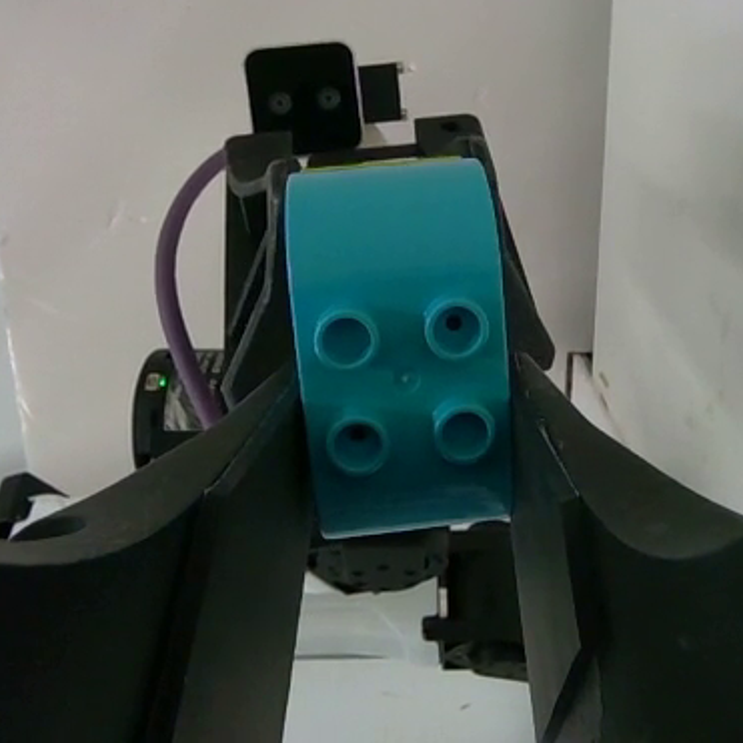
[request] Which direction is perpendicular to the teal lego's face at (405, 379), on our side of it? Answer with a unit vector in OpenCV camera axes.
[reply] (-0.06, 0.23, -0.97)
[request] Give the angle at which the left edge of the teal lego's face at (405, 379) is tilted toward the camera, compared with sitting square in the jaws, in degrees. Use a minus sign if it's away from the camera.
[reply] 2
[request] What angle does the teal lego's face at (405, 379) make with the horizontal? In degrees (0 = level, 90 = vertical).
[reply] 90°.
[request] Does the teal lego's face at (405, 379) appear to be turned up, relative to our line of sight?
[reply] No.
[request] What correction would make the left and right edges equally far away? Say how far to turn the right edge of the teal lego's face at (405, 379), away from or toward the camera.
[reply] Turn it away from the camera by 1°.
